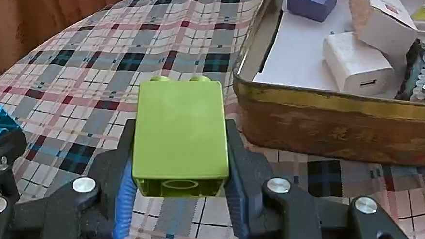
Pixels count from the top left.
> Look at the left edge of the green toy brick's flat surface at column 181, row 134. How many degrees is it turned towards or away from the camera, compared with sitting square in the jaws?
away by 2°
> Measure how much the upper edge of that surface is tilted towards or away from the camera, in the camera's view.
away by 22°
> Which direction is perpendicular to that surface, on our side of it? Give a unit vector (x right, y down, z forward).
[0.07, -0.42, -0.90]
